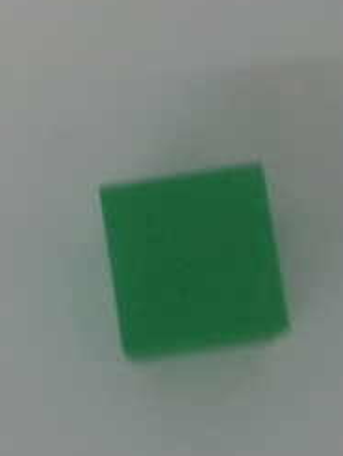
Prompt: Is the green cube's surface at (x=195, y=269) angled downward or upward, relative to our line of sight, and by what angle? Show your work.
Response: Normal (right, down, forward): [-0.02, -0.17, -0.99]
Result: up by 7 deg

